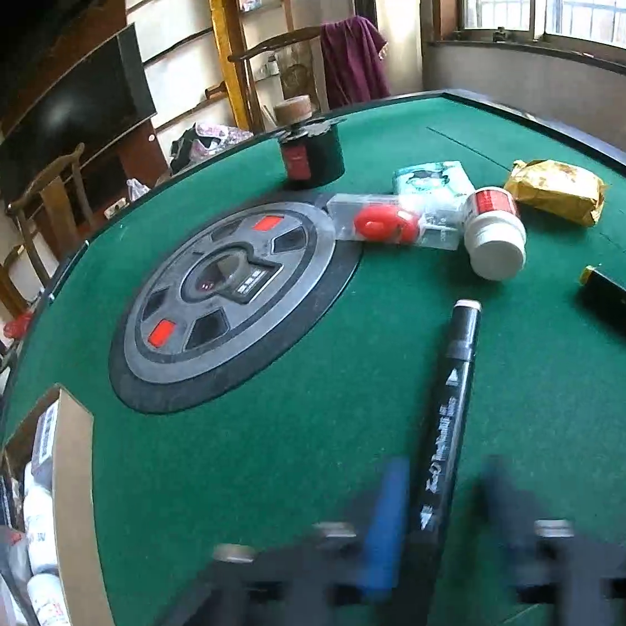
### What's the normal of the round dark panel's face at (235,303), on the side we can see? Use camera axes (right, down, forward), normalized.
(-0.31, -0.68, -0.67)

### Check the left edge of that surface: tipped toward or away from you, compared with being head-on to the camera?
Away from me

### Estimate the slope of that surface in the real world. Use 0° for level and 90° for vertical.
1°

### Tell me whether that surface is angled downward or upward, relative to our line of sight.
Upward

